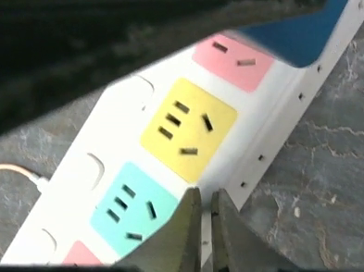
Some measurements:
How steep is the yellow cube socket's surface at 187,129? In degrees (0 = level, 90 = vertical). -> 1°.
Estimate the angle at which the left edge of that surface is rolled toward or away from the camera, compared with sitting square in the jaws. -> 24° away.
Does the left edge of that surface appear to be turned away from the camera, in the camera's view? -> Yes.
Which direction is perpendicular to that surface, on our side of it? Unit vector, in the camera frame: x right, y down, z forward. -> [-0.47, -0.18, -0.87]
